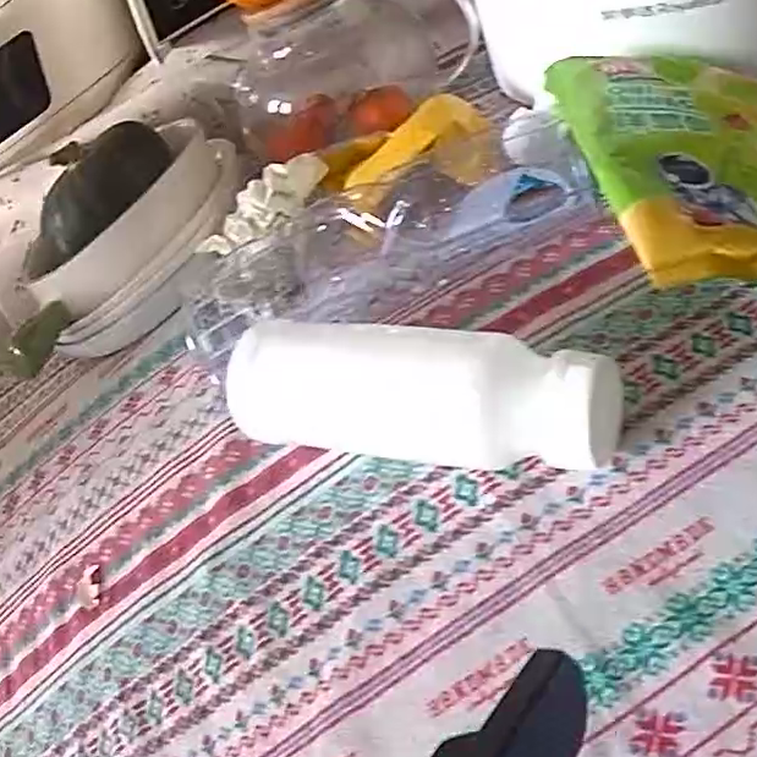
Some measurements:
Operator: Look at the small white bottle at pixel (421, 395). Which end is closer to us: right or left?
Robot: the right end
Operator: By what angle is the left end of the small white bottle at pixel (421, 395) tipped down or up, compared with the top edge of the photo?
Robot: 6 degrees up
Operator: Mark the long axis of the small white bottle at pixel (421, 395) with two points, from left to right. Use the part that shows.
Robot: (226, 375) and (621, 417)
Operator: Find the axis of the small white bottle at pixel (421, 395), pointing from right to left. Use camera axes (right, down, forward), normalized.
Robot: [-0.84, -0.09, 0.53]
